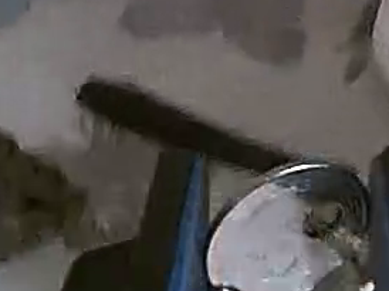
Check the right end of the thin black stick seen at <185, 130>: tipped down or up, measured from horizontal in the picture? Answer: down
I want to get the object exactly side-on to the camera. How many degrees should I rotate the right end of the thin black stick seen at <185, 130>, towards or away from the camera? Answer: turn it away from the camera by 19°
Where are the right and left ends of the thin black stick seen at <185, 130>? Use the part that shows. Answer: <293, 170> and <77, 89>
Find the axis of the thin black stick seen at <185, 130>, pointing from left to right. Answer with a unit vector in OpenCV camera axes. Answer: (0.89, 0.34, -0.30)
